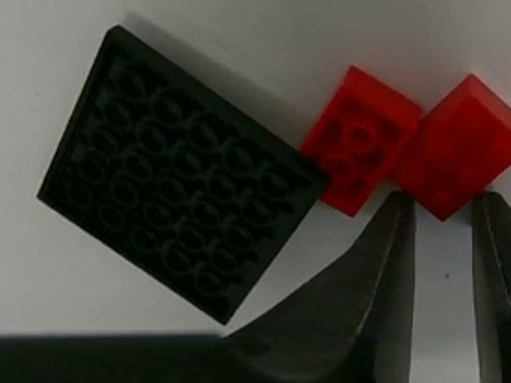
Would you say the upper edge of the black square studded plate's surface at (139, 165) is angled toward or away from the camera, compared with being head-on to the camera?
Toward.
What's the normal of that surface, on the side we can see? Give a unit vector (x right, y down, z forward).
(-0.36, 0.54, -0.76)
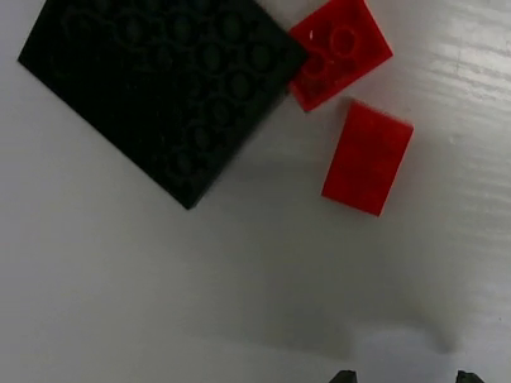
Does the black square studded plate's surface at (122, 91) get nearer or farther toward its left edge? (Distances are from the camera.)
Farther.
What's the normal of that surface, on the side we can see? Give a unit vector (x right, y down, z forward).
(-0.28, 0.24, -0.93)
